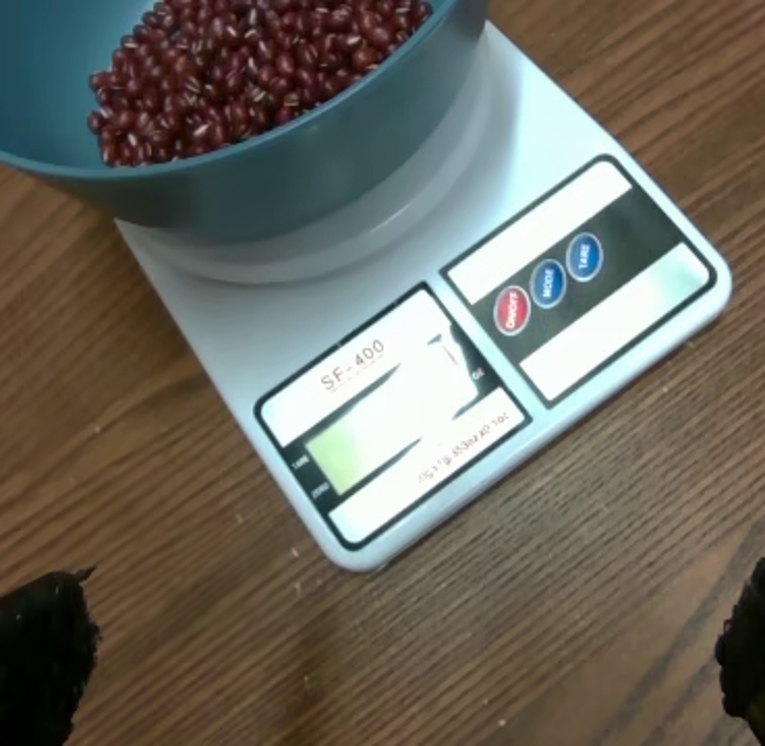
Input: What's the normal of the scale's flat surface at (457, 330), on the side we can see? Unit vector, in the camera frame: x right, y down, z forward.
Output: (-0.15, -0.23, -0.96)
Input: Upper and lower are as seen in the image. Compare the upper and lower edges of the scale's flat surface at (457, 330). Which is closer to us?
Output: The lower edge.
